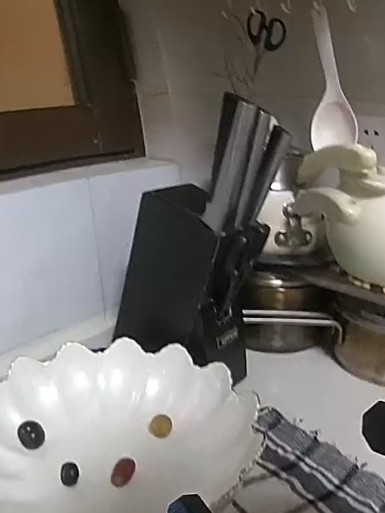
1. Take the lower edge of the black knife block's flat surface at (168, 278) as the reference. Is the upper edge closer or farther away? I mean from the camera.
closer
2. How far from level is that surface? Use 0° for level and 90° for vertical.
89 degrees
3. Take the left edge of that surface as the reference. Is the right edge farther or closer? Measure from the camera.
closer
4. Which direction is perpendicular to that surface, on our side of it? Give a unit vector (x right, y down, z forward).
x=-0.60, y=0.21, z=-0.77
